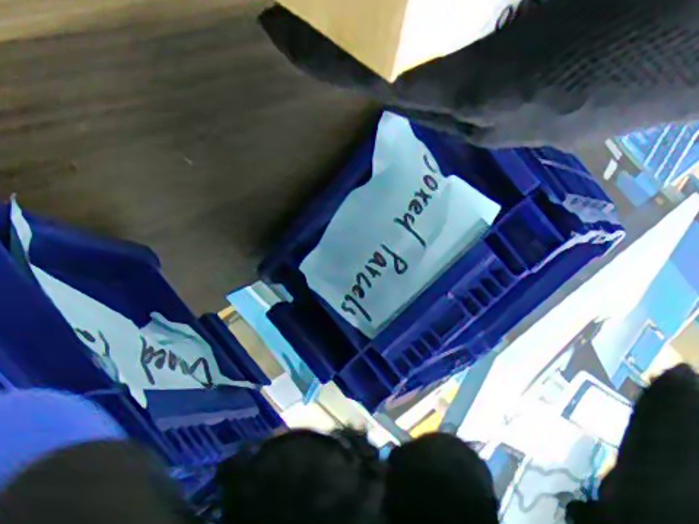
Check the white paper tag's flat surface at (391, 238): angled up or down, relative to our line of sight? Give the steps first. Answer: Normal (right, down, forward): x=-0.40, y=0.21, z=-0.89
Result: Down
